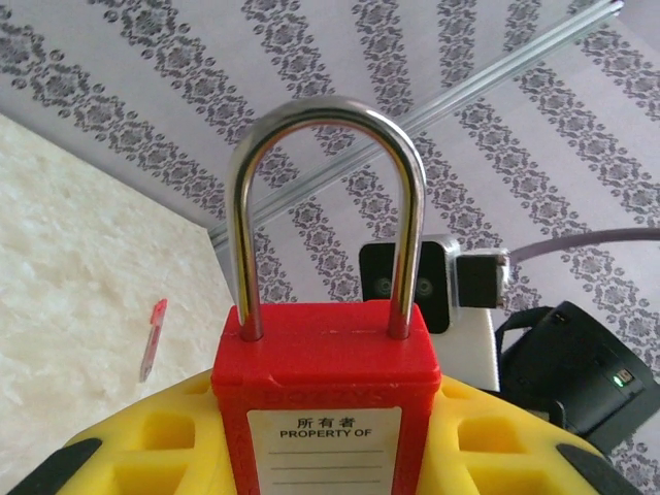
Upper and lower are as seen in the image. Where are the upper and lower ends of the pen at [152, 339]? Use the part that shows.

[161, 298] and [143, 382]

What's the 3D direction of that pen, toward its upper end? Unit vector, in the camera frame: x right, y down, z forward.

[-0.19, -0.54, 0.82]

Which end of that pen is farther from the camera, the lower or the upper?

the upper end

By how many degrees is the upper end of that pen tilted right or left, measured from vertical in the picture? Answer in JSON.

{"direction": "right", "degrees": 12}

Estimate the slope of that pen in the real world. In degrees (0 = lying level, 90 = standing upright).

1°

